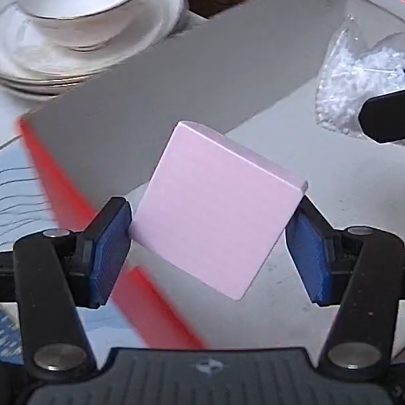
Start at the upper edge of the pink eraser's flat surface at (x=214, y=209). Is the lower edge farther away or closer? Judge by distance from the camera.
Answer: Farther away.
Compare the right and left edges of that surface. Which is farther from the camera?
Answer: Left.
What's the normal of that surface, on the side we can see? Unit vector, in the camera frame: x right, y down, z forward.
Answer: x=-0.30, y=0.20, z=-0.93
